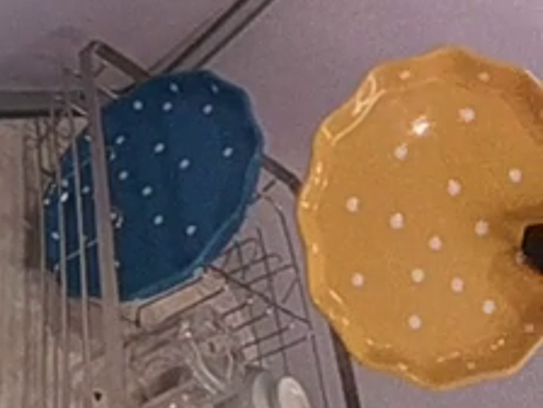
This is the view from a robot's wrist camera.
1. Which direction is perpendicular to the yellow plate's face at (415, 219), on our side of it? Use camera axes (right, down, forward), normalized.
x=-0.04, y=-0.11, z=-0.99
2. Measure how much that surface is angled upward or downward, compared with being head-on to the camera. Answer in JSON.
{"direction": "up", "degrees": 5}
